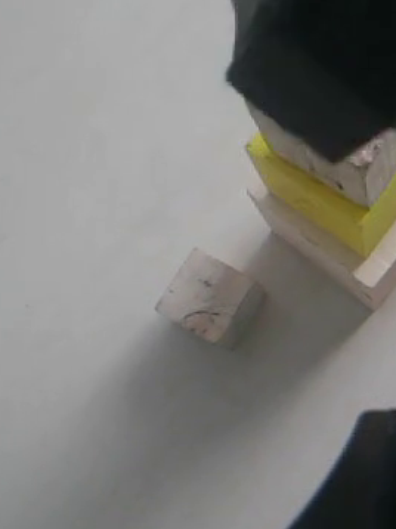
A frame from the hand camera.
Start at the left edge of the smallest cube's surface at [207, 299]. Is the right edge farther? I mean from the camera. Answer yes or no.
No.

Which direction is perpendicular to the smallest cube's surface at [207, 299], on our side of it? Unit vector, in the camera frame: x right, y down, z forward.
x=-0.24, y=-0.21, z=-0.95

